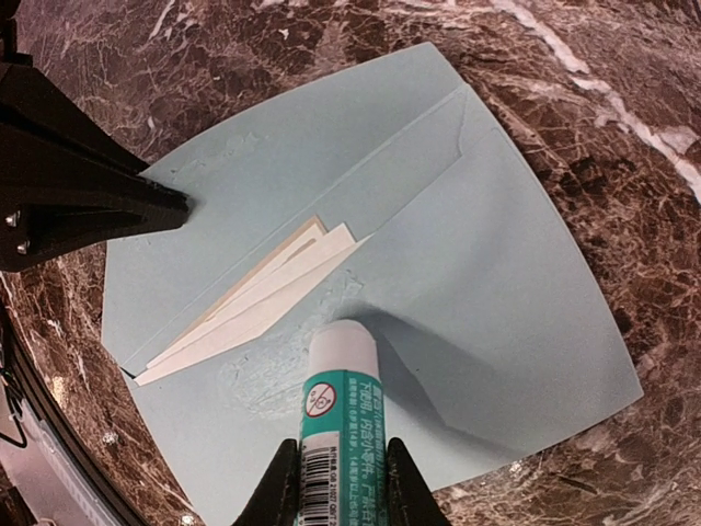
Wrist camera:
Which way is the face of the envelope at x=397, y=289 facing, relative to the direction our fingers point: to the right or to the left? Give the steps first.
Normal (right, down, forward): x=-0.38, y=0.10, z=-0.92
Fingers: x=-0.02, y=-0.43, z=0.90
Result: left

